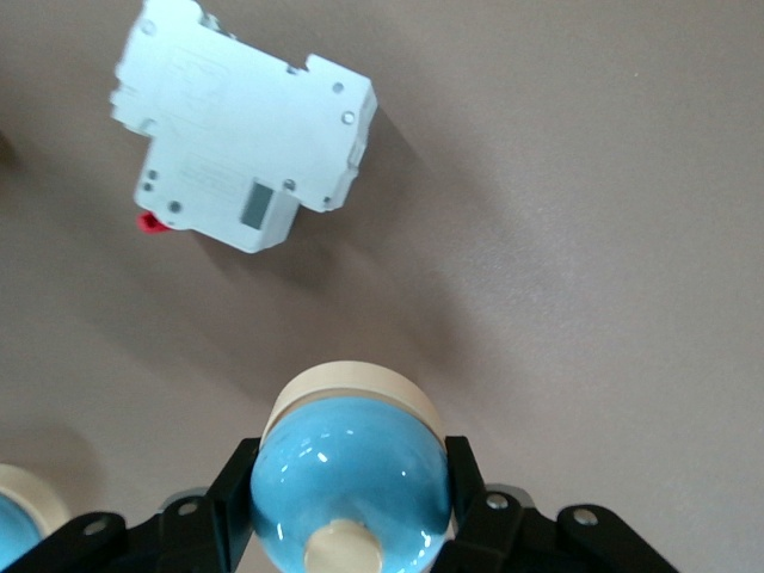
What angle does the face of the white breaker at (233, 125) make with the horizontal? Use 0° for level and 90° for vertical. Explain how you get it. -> Normal (right, down, forward): [-0.04, 0.20, -0.98]
Up: [-0.06, 0.19, -0.98]
Result: 1 degree.
